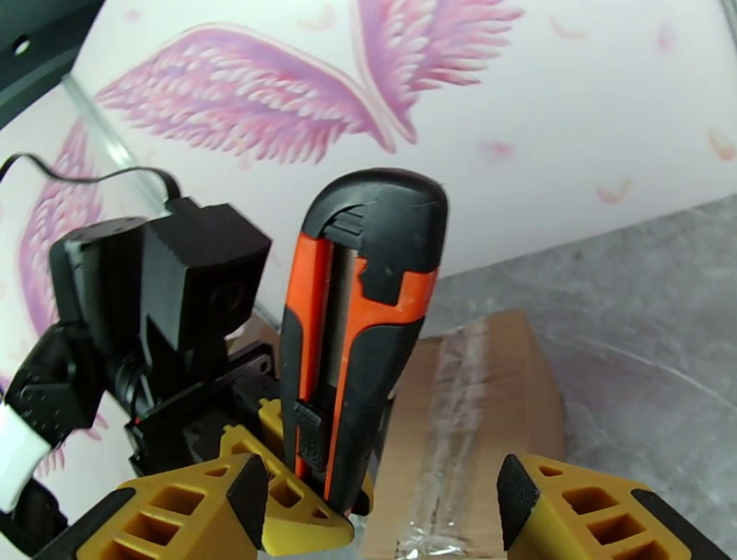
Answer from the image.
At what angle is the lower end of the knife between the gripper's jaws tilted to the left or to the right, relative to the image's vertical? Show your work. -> Ends: lower column 308, row 508; upper column 386, row 165
Result: Left by 13 deg.
